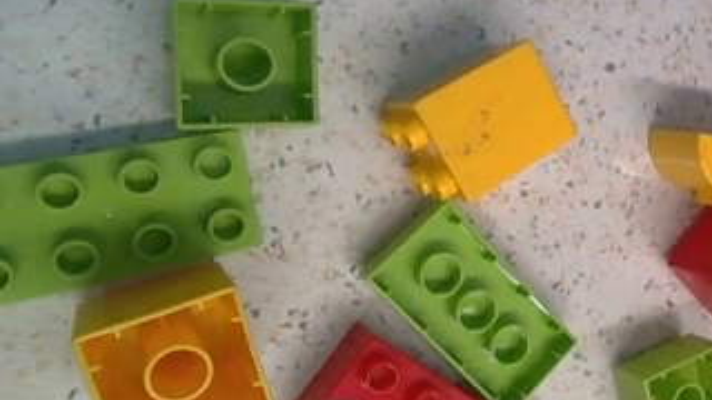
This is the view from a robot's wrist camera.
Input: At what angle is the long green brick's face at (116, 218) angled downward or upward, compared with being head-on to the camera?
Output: downward by 5°
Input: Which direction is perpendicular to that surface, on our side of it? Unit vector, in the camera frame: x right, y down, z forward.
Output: (0.22, 0.06, -0.97)
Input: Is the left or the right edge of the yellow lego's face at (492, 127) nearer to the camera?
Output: the left edge
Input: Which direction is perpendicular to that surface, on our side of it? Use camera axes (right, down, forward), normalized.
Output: (0.21, 0.09, -0.97)
